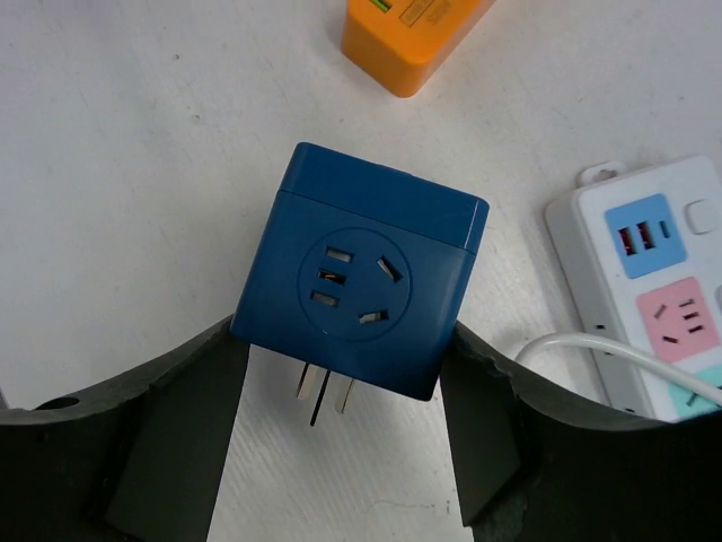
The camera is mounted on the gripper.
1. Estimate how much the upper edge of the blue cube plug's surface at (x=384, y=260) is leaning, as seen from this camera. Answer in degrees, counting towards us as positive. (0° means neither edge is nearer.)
-6
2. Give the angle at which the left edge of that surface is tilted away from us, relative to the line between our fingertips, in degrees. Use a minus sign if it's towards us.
1
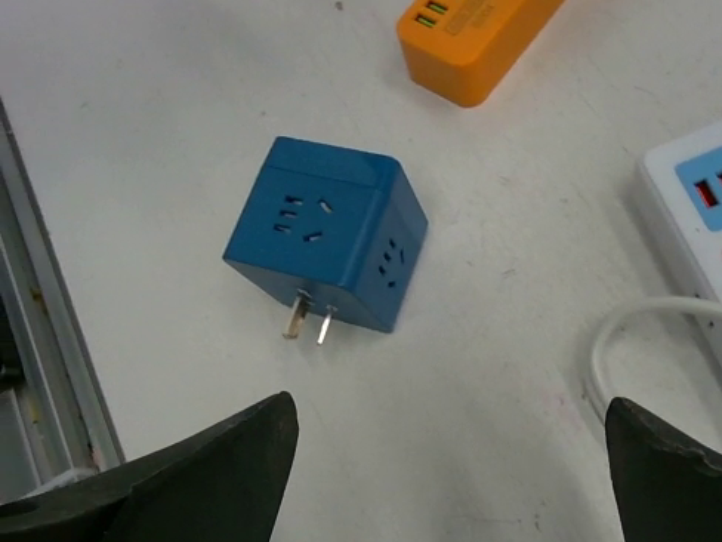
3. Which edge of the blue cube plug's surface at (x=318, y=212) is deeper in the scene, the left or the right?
The left edge.
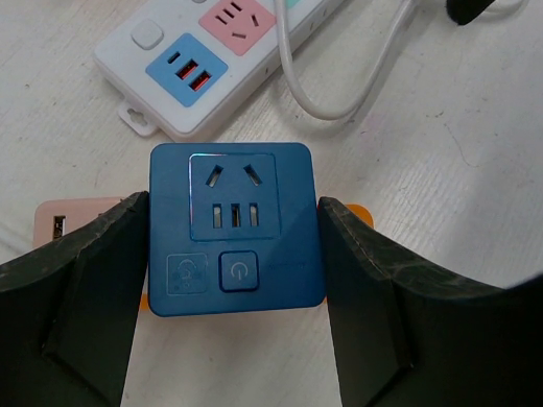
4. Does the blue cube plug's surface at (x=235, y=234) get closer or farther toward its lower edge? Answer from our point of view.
Closer.
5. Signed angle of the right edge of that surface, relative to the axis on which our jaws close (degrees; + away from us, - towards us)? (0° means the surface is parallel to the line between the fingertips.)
7
